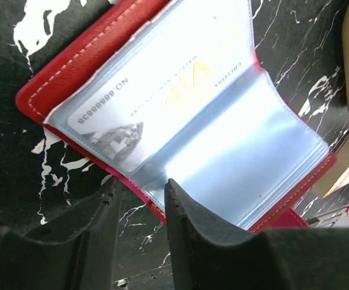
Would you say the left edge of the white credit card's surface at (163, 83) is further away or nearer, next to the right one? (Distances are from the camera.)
Nearer.
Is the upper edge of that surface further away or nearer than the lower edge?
Nearer.
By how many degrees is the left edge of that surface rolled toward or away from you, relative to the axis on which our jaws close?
30 degrees toward me.
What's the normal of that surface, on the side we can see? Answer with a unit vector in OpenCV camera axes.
x=0.57, y=0.49, z=-0.66
